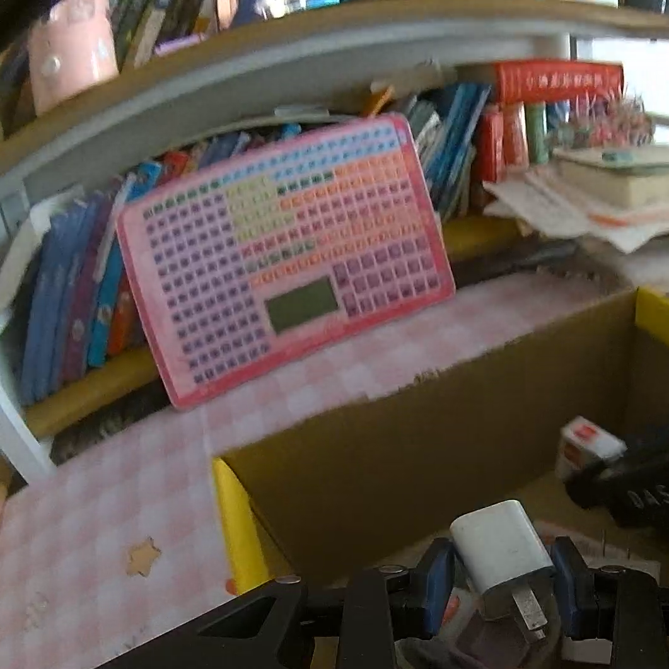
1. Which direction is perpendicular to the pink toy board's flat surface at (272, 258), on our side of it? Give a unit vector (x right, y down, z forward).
(0.12, 0.04, -0.99)
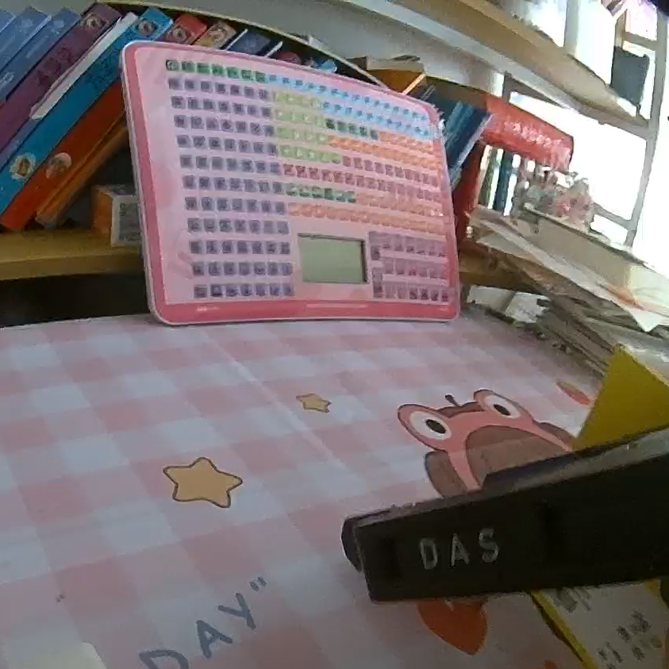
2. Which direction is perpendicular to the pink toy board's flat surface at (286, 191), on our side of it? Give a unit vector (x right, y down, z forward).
(0.64, 0.02, -0.77)
